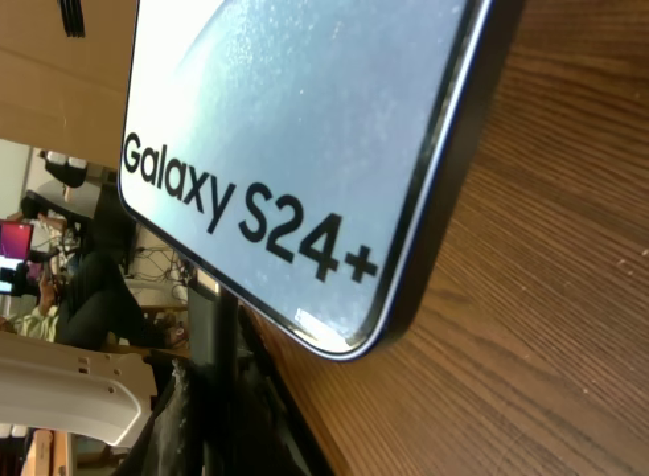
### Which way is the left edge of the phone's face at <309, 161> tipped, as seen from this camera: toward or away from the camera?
Away from the camera

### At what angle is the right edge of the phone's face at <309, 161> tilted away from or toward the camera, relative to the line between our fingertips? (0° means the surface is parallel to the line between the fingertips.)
51° toward the camera

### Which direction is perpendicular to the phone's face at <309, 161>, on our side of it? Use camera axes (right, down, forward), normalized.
x=-0.61, y=0.03, z=-0.79

